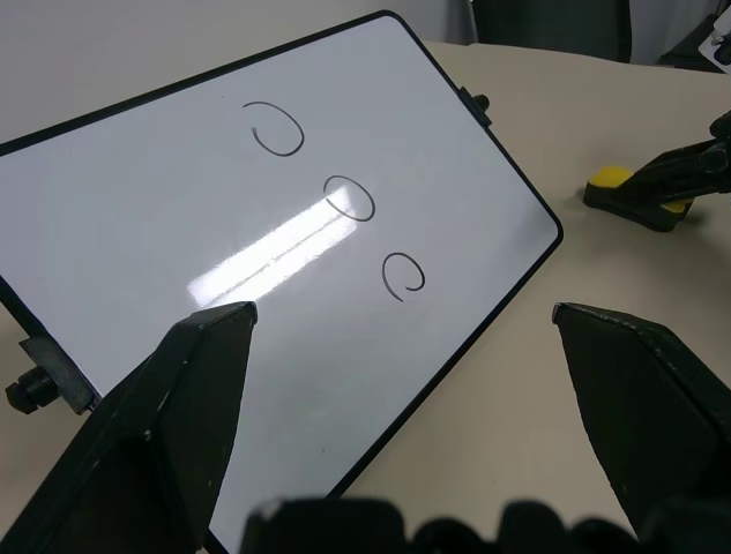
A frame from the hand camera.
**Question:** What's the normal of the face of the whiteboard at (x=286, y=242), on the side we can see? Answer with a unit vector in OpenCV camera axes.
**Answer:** (0.42, -0.32, -0.85)

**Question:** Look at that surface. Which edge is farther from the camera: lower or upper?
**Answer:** upper

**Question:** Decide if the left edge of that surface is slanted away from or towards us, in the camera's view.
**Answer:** towards

